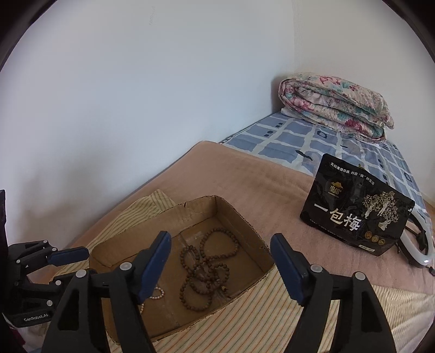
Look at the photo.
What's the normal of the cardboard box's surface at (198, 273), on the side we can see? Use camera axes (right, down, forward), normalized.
[-0.04, -0.77, -0.64]

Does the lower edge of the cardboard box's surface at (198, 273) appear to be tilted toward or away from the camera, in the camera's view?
toward

